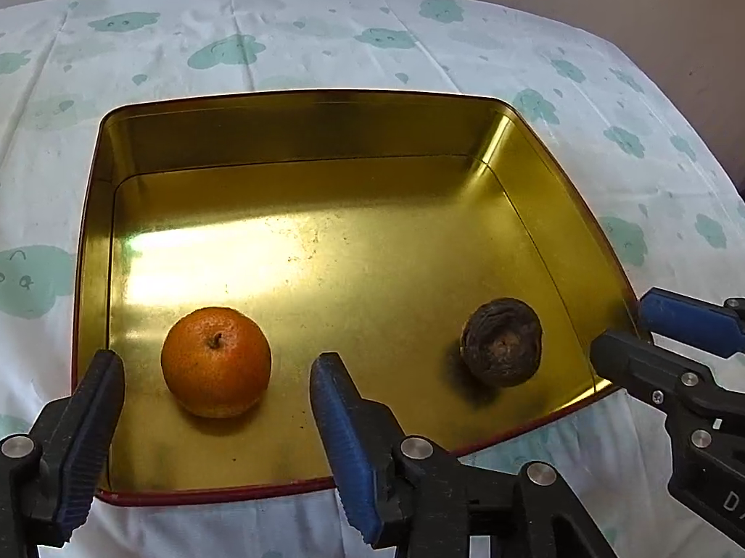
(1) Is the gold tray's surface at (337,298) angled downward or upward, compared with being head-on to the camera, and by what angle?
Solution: 31 degrees up.
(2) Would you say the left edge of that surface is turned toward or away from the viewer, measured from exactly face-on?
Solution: Toward.
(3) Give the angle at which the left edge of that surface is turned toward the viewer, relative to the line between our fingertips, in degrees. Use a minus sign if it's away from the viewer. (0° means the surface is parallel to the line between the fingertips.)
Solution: -2
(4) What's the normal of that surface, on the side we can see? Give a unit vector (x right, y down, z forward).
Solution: x=0.26, y=-0.53, z=-0.80
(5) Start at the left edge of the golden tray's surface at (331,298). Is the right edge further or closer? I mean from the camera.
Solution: Further.
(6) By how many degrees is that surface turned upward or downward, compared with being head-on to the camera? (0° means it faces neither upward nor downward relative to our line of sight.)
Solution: 30 degrees up.
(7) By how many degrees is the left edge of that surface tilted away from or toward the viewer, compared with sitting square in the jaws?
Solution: 2 degrees away.
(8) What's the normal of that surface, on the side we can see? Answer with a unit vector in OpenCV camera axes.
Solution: x=0.26, y=-0.53, z=-0.80
